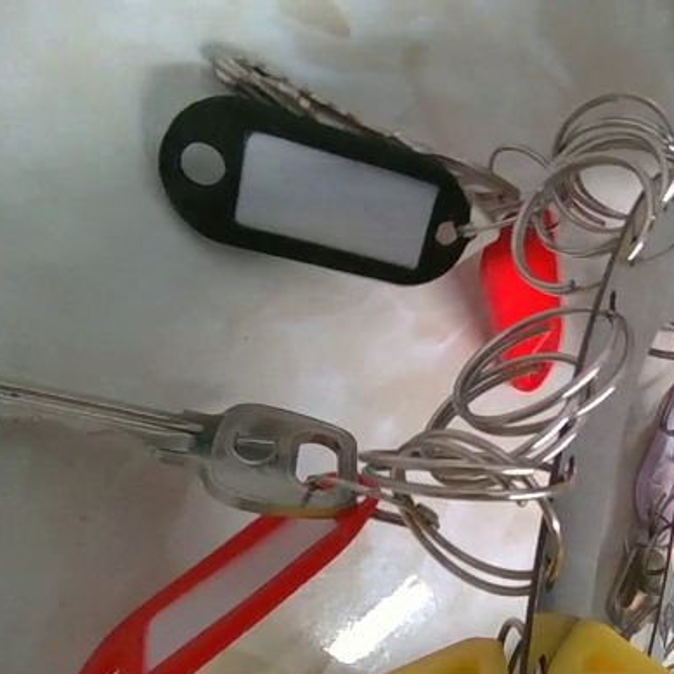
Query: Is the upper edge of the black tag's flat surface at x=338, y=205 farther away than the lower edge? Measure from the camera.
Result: No.
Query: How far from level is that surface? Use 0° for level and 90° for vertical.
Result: 36°.
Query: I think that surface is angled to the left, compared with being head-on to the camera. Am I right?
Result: No.
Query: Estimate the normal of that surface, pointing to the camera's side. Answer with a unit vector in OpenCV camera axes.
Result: [0.19, 0.40, -0.89]
